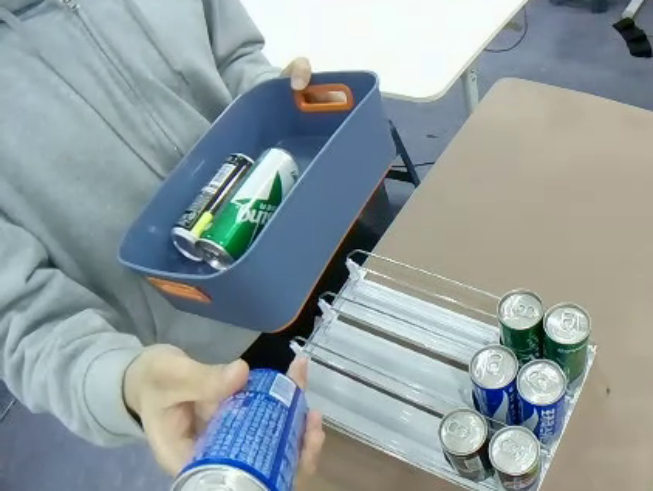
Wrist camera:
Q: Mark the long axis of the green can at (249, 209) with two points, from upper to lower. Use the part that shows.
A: (291, 155) and (209, 264)
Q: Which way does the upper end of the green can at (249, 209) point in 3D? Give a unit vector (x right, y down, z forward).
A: [0.52, -0.77, 0.36]
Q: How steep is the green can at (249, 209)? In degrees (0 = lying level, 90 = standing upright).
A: 3°
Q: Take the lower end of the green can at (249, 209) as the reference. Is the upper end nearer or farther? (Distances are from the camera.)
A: farther
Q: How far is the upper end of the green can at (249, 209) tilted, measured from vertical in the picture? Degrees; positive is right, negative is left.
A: 37
